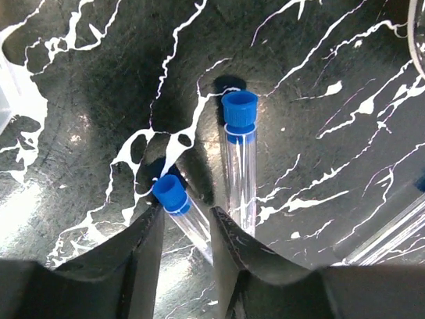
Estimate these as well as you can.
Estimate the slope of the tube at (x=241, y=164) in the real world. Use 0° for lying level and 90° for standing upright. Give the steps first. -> Ends: upper (x=239, y=91); lower (x=243, y=236)
Axis, lower to upper (right, down, forward): x=-0.09, y=-0.70, z=-0.71
Up: x=0.22, y=0.56, z=-0.80
Result: 9°
